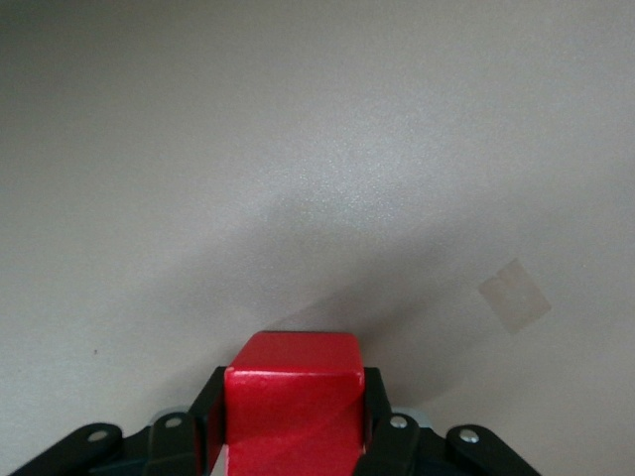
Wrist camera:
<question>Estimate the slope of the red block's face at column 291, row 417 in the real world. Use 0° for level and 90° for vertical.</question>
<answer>3°</answer>
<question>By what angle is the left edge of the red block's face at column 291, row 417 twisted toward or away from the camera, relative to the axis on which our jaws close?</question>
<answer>away from the camera by 1°</answer>
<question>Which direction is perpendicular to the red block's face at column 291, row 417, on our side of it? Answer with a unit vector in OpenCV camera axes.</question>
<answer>x=-0.03, y=0.05, z=-1.00</answer>
